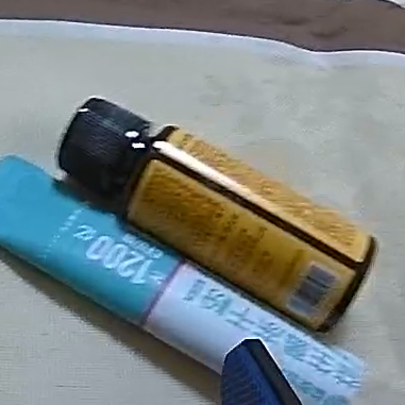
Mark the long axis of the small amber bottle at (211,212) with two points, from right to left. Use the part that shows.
(353,297) and (66,129)
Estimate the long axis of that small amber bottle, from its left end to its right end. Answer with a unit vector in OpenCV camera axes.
[0.86, 0.50, -0.09]
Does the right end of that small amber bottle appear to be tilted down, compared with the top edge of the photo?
Yes
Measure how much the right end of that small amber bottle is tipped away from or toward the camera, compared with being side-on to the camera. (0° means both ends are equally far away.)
5 degrees toward the camera
